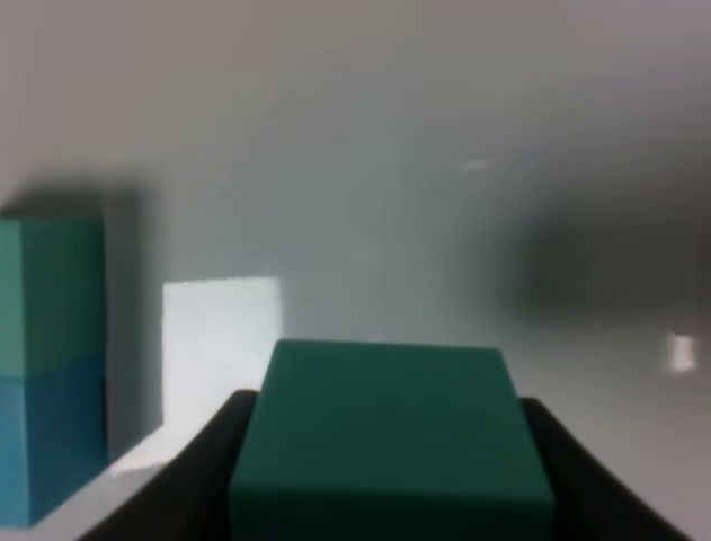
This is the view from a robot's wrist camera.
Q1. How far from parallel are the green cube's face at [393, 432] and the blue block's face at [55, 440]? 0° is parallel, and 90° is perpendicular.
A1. 85 deg

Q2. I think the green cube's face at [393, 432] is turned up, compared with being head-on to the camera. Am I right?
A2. yes

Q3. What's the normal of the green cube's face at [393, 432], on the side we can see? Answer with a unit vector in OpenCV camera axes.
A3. [0.04, -0.94, -0.35]

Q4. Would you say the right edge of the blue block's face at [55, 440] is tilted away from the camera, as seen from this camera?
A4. yes

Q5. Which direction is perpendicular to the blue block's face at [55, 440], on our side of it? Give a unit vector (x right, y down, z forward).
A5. [0.99, 0.00, -0.13]

